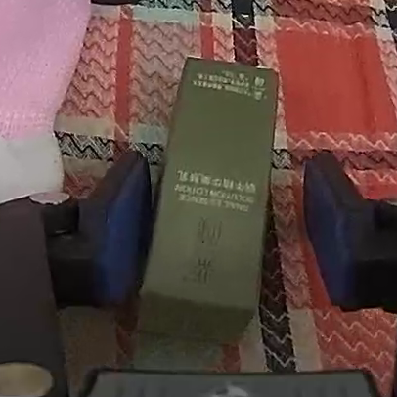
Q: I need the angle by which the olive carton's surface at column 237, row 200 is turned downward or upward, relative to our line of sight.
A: 28° up
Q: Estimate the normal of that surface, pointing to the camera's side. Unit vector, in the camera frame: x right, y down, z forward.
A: (0.06, -0.47, -0.88)
